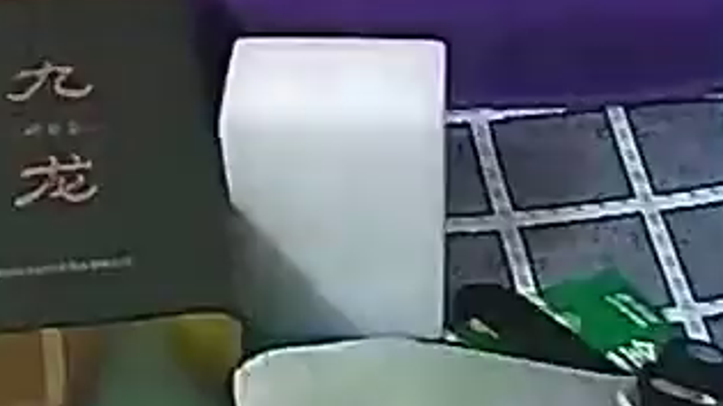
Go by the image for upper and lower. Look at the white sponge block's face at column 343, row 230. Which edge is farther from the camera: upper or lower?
Lower.

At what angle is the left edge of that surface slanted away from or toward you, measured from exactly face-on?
6 degrees away.

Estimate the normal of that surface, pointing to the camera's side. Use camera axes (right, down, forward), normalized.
(-0.06, 0.71, -0.70)

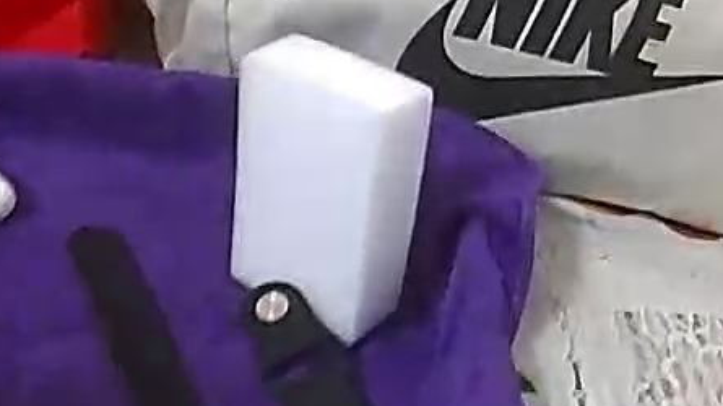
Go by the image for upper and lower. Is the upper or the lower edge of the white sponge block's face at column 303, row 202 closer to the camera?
Upper.

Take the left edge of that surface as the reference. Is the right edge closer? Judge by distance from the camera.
Yes.

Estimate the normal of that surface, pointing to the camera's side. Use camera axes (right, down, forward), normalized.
(-0.47, 0.35, -0.81)

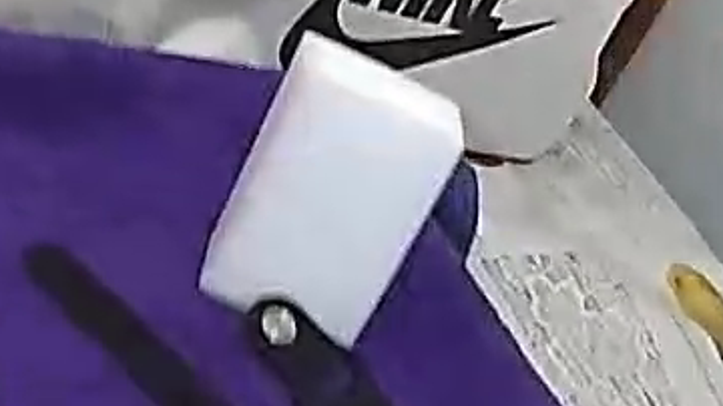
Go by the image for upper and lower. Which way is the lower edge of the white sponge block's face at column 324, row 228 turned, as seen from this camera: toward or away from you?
Away.

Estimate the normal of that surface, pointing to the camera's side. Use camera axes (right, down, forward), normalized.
(0.01, 0.48, -0.88)

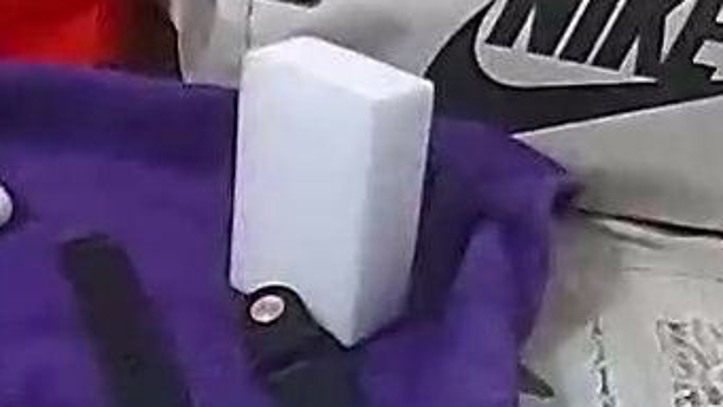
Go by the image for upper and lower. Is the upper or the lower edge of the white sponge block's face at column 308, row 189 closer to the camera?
Upper.

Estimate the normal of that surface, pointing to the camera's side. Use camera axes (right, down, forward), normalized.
(-0.55, 0.28, -0.79)

